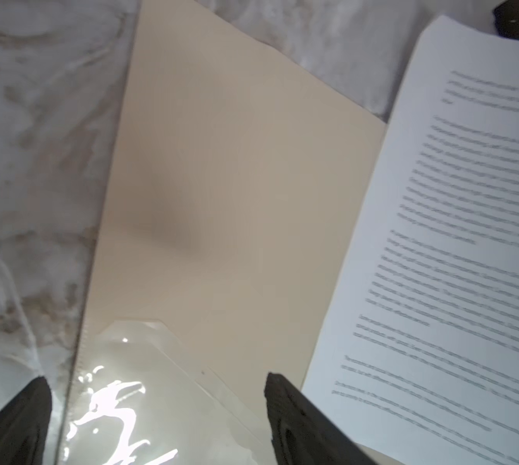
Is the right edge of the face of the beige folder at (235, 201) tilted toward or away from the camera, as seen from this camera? Away
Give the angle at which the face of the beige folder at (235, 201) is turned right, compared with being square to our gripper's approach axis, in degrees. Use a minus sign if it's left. 22
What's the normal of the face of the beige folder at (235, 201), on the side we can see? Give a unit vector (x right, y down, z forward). x=0.68, y=0.07, z=-0.73
